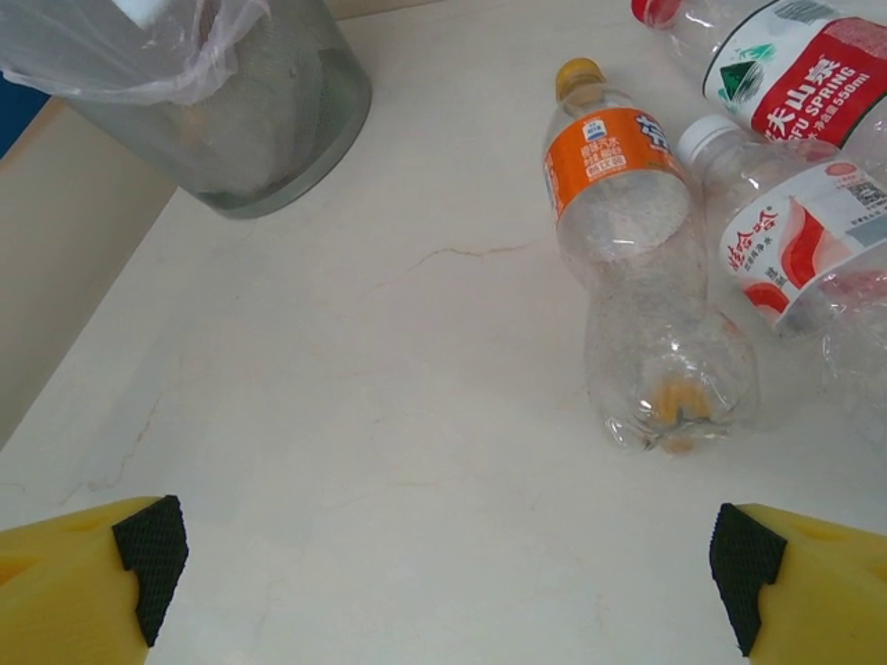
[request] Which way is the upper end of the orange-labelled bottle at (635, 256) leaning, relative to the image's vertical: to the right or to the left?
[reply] Left.
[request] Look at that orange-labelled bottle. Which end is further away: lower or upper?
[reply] Upper.
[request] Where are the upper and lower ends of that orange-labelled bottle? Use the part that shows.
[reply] (575, 59) and (693, 449)
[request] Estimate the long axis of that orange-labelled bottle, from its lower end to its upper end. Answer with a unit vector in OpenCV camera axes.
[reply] [-0.08, -0.88, 0.47]
